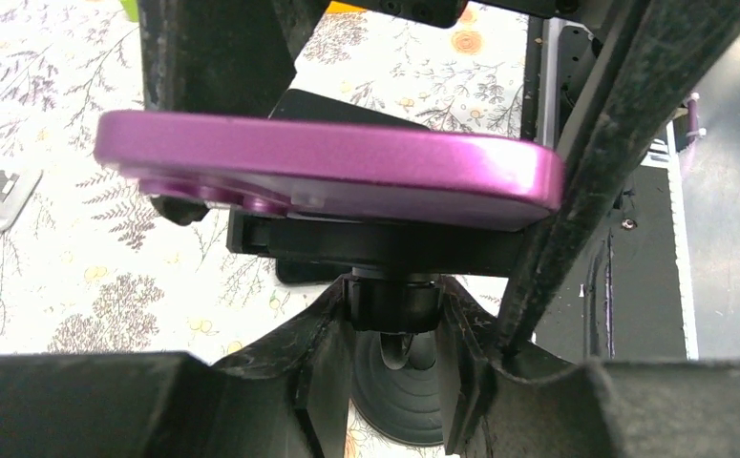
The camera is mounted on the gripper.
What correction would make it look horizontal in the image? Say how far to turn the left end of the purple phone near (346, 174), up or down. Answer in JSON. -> {"turn": "down", "degrees": 5}
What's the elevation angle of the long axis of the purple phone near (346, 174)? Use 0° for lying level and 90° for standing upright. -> 3 degrees
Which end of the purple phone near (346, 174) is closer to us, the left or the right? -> right
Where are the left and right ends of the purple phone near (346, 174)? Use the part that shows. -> (94, 150) and (561, 195)
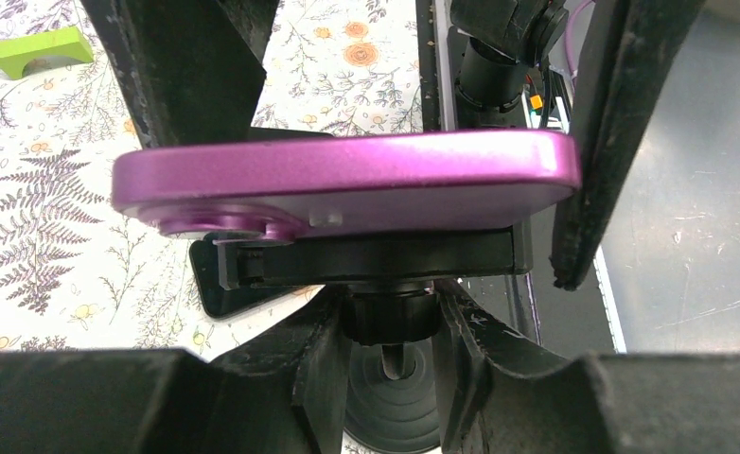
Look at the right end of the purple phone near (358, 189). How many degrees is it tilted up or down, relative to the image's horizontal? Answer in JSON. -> {"direction": "up", "degrees": 4}
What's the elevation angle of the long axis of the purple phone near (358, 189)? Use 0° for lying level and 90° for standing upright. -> 3 degrees
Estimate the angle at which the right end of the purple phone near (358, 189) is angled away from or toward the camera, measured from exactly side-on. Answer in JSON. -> {"direction": "toward", "degrees": 5}
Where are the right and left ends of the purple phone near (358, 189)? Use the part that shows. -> (580, 175) and (112, 204)
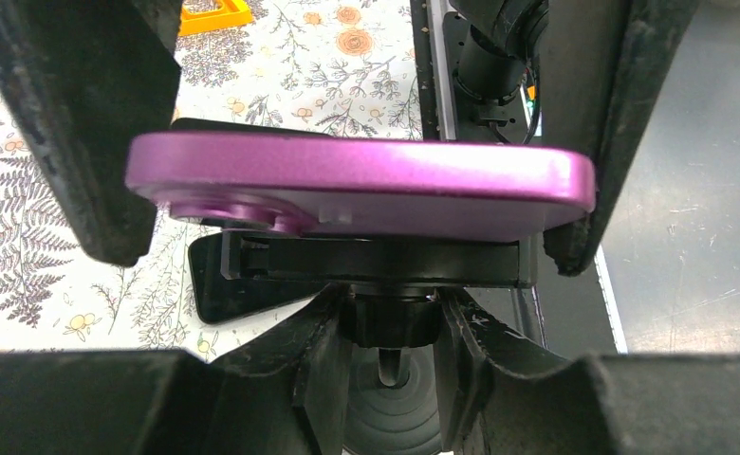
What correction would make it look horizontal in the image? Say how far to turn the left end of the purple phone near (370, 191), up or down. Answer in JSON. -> {"turn": "down", "degrees": 4}
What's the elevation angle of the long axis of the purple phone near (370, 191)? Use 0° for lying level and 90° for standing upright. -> 1 degree
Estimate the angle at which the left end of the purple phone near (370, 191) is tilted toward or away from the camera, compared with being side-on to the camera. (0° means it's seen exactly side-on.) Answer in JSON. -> {"direction": "toward", "degrees": 1}
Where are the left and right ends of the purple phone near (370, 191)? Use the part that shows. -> (126, 174) and (593, 207)
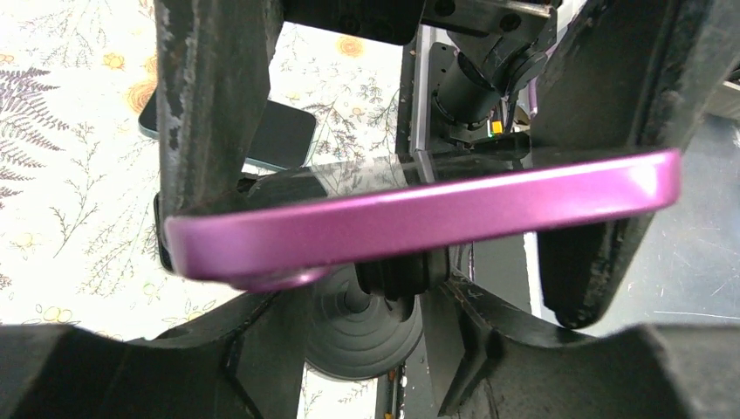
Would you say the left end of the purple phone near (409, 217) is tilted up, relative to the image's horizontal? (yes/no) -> no
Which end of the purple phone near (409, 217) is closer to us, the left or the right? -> left
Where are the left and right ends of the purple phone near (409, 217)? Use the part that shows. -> (169, 259) and (682, 168)
